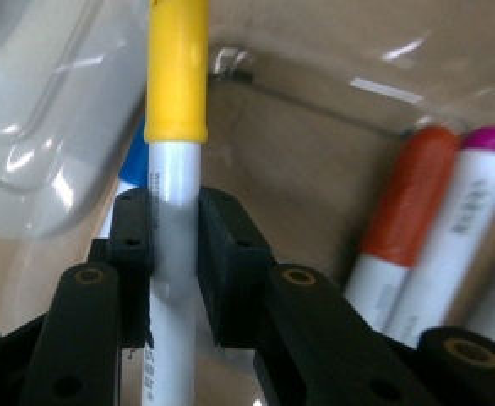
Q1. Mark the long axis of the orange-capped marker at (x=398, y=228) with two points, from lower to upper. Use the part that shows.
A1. (x=358, y=322) and (x=440, y=127)

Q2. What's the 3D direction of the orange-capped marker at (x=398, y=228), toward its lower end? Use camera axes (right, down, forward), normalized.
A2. (-0.34, 0.94, -0.01)

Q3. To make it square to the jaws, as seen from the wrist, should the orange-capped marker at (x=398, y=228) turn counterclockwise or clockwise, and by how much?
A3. Turn it 20° counterclockwise

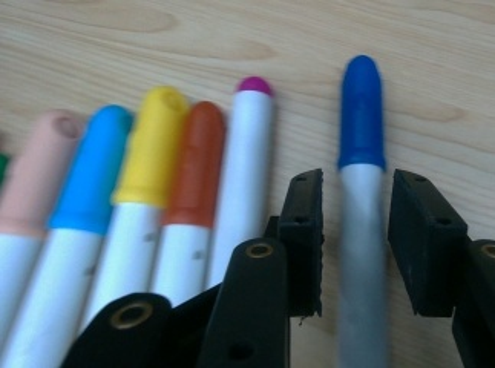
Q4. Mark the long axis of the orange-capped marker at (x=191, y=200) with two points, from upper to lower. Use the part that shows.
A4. (x=209, y=102) and (x=173, y=304)

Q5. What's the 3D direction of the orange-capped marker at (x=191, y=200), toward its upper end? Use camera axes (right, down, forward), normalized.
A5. (0.11, -0.94, 0.32)

